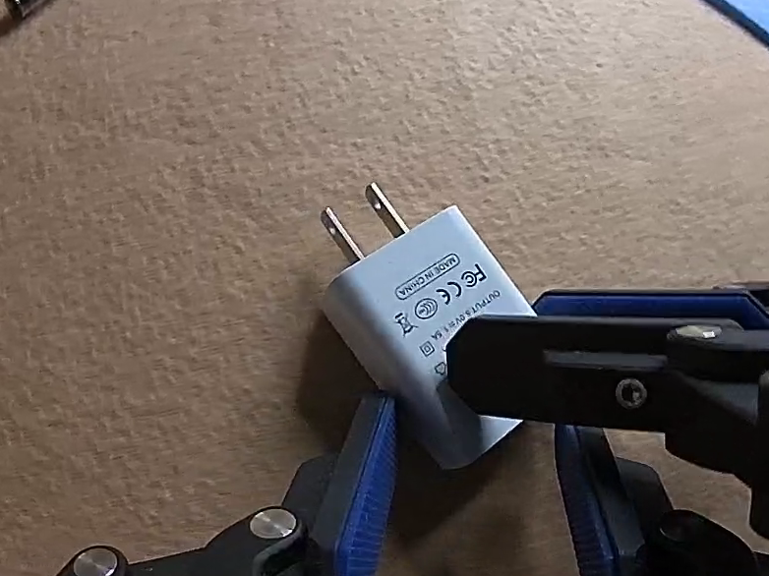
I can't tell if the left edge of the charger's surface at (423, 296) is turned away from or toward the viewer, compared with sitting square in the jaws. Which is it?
toward
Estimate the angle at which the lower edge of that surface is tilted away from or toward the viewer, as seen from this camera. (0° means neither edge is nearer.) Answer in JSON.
{"direction": "toward", "degrees": 14}
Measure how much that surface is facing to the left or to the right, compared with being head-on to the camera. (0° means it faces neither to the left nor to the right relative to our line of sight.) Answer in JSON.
{"direction": "right", "degrees": 17}
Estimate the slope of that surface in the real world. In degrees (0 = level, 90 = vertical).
3°
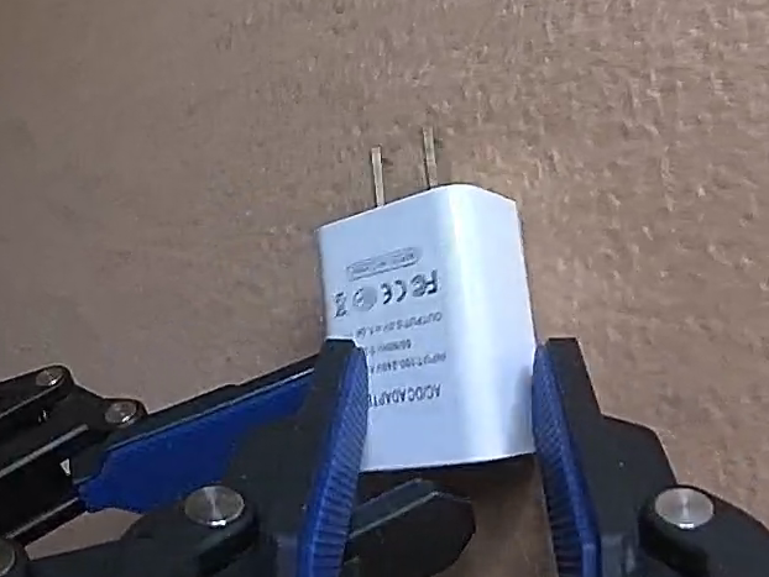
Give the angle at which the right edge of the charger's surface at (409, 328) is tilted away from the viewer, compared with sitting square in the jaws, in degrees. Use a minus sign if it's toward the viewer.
-34
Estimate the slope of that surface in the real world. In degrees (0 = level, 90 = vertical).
1°
